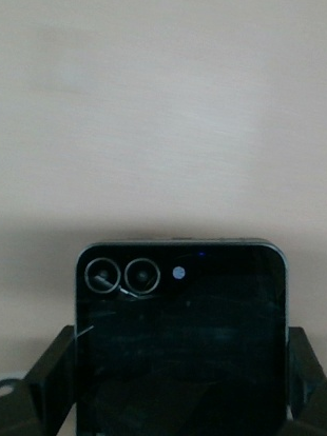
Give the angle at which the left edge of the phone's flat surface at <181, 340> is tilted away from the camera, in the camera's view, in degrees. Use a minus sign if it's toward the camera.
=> 3
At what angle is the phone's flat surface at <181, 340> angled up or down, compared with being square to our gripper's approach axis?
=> 7 degrees up
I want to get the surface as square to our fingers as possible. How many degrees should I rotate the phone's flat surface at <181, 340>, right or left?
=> turn it 1 degree left
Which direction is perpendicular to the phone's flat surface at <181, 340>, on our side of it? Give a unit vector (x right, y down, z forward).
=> [-0.10, 0.04, -0.99]
